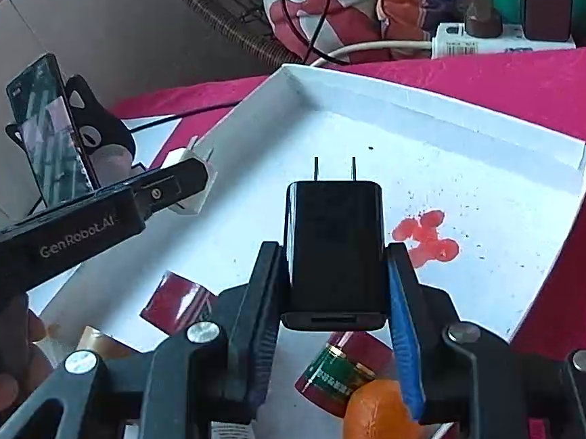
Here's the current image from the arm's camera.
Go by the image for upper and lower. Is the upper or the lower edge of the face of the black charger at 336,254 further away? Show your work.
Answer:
Normal (right, down, forward): x=0.02, y=-0.42, z=-0.91
Result: Upper.
